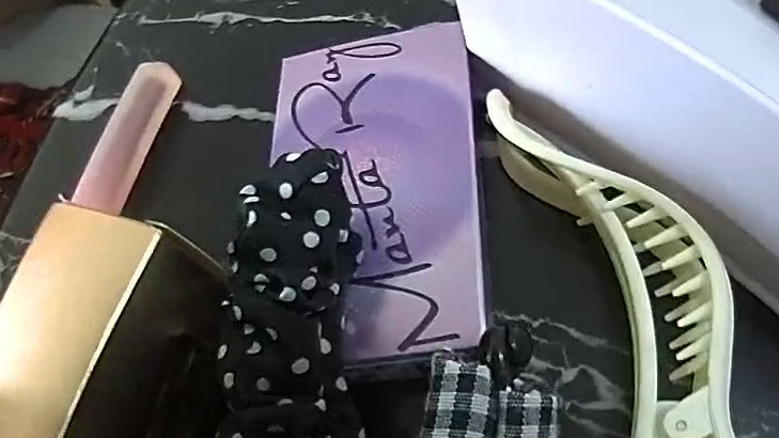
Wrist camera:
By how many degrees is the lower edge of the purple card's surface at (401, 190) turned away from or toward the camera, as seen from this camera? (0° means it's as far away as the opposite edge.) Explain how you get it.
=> Normal (right, down, forward): [-0.28, -0.45, -0.85]
Result: toward the camera by 31 degrees
